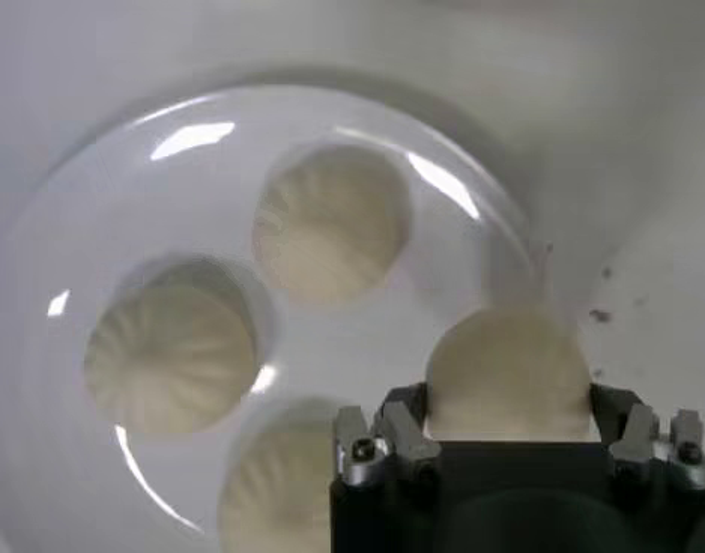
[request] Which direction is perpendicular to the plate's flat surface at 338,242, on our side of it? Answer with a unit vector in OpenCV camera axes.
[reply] [0.01, 0.10, -0.99]
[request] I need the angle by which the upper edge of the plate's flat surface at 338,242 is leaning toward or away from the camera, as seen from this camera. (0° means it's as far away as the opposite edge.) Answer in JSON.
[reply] {"direction": "toward", "degrees": 2}
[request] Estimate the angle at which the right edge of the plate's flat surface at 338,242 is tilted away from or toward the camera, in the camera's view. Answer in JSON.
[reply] {"direction": "toward", "degrees": 1}
